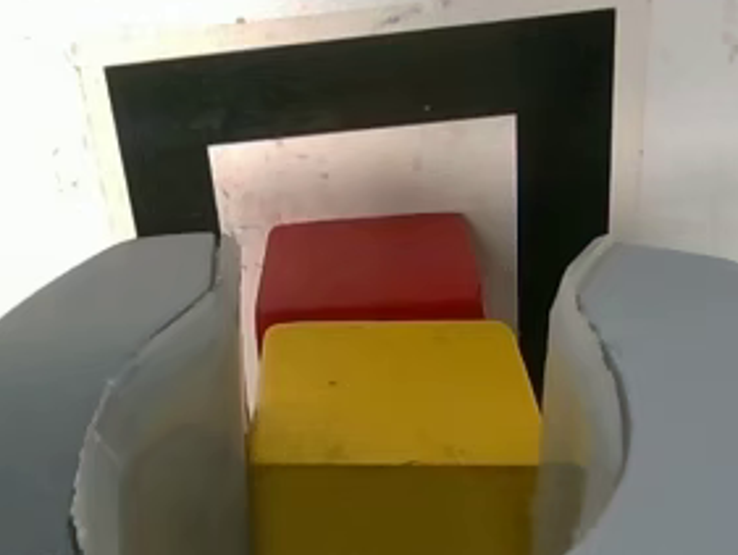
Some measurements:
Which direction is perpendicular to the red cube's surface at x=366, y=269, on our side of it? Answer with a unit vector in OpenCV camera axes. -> x=-0.06, y=-0.90, z=-0.43
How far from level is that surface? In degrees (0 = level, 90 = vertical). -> 90 degrees.
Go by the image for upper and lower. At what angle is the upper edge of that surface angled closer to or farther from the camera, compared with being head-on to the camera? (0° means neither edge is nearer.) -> Farther by 65 degrees.
